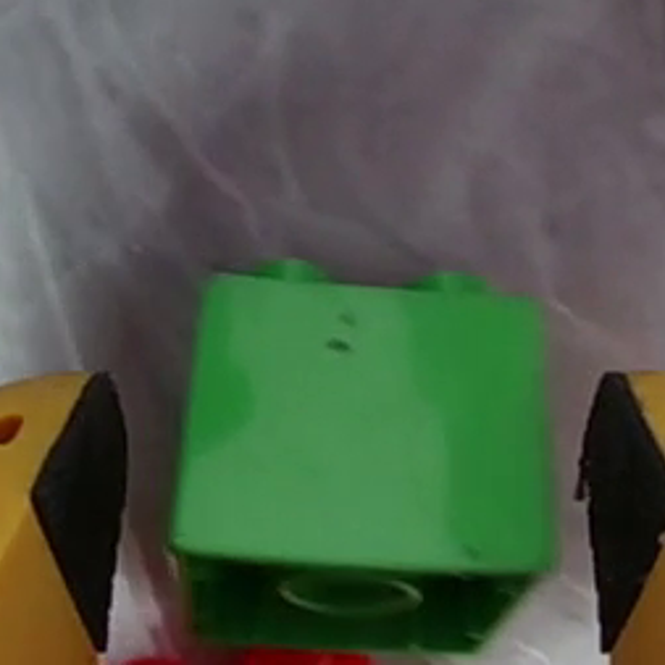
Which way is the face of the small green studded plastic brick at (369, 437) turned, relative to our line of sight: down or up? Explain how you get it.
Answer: Normal (right, down, forward): x=0.02, y=-0.37, z=-0.93
Result: up
